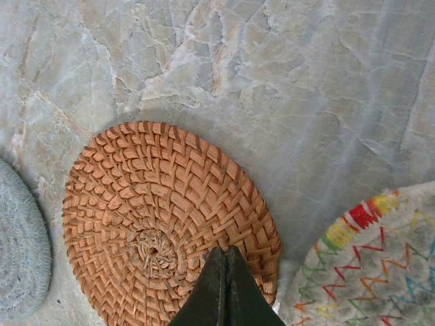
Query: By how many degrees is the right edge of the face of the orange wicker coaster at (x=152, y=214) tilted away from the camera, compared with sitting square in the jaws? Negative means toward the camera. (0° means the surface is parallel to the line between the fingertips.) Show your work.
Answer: Normal (right, down, forward): (-0.41, 0.14, -0.90)
Line between the fingertips: (1.00, -0.01, -0.03)
Result: -23
